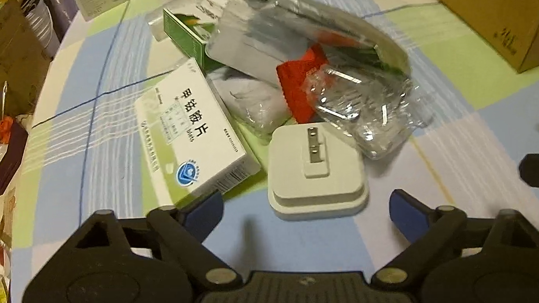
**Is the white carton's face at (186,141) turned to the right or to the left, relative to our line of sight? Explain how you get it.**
Normal (right, down, forward): x=-0.33, y=-0.42, z=-0.84
Result: left

